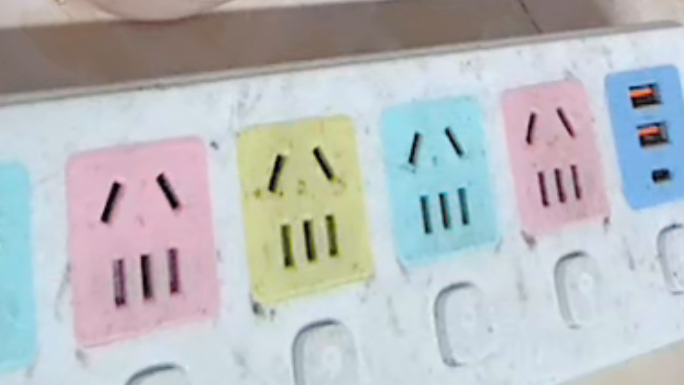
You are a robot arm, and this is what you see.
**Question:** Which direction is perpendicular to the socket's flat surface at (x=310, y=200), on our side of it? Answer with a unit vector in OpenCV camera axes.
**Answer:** (0.61, -0.05, -0.79)

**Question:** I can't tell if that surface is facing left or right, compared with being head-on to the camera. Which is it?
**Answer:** Right.

